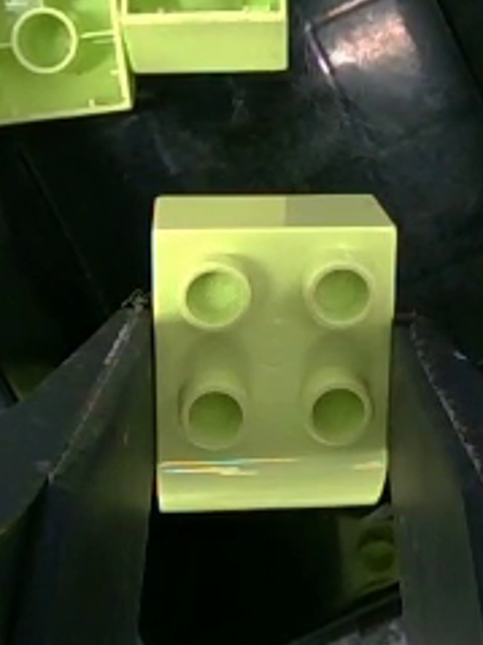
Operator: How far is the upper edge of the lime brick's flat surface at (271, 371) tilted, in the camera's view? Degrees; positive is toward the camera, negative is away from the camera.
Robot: 18
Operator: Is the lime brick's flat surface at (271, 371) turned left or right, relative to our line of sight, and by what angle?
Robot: 3 degrees right
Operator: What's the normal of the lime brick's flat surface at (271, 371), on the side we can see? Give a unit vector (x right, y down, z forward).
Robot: x=0.02, y=0.26, z=-0.97
